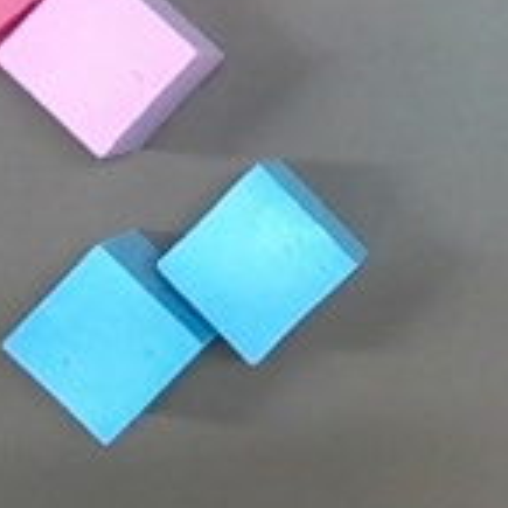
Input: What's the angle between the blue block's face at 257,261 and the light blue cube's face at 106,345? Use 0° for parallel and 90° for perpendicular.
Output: 1°
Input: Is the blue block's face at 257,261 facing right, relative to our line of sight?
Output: no
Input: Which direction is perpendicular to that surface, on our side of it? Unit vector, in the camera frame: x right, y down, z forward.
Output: [-0.19, 0.11, -0.98]
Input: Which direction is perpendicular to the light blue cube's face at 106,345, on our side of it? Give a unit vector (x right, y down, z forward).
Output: [-0.18, 0.10, -0.98]
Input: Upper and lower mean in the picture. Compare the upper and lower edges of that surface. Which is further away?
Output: lower
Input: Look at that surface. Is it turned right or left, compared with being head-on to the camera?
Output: left
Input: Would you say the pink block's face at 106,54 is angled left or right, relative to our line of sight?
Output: left
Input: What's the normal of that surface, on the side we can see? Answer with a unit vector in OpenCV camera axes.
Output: [-0.19, 0.14, -0.97]
